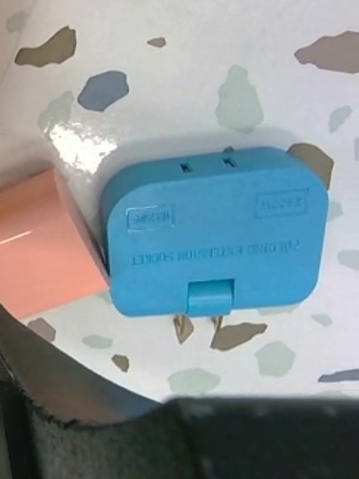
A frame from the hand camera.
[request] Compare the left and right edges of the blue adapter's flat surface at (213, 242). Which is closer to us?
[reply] the left edge
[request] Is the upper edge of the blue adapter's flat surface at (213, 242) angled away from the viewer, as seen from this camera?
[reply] no
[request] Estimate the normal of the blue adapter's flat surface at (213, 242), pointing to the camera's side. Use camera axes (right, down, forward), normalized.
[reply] (0.23, 0.53, -0.82)
